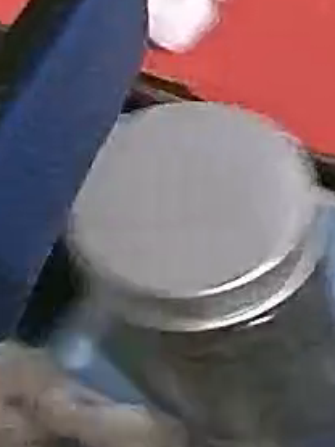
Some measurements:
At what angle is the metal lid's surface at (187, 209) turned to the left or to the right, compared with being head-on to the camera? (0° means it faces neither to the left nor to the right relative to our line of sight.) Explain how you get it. Normal (right, down, forward): (-0.21, -0.55, -0.81)
Result: To the left by 13°
